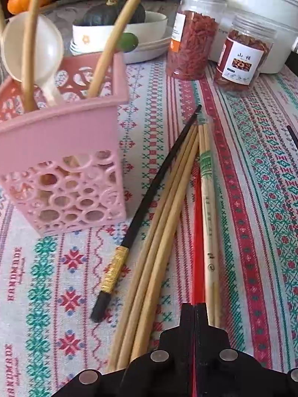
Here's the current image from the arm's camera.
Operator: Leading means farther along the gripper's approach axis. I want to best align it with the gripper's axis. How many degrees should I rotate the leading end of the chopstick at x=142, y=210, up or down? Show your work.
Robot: Ends: upper x=201, y=105; lower x=93, y=321
Axis, lower to upper (right, down, forward): x=0.37, y=-0.74, z=0.56
Fingers: x=0.18, y=-0.04, z=0.98
Result: turn it down by 48 degrees
